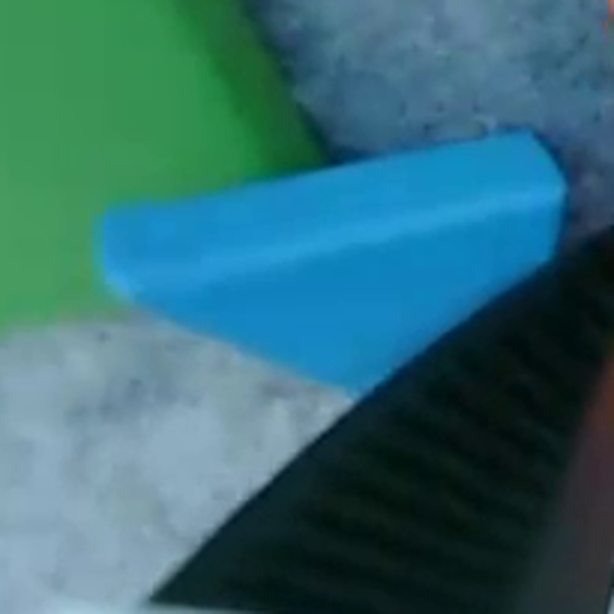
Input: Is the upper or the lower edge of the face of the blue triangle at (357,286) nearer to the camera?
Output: the upper edge
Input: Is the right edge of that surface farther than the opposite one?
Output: yes
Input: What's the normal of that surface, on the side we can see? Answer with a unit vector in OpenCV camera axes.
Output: (0.15, 0.65, -0.75)
